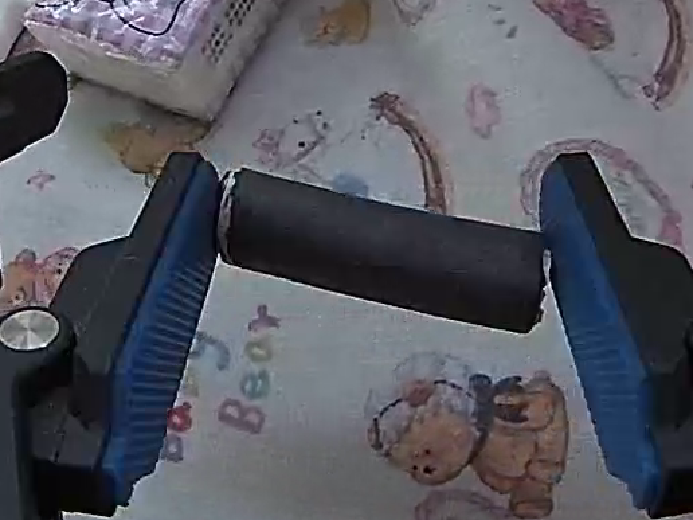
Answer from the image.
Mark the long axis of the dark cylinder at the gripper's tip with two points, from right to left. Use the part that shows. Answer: (547, 293) and (216, 209)
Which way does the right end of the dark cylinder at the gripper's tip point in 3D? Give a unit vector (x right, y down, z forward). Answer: (0.96, 0.26, -0.14)
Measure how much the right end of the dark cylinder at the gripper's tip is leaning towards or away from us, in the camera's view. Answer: 6 degrees towards
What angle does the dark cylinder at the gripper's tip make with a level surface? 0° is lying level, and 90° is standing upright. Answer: 8 degrees
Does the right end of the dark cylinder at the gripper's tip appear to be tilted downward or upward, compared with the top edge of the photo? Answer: Down
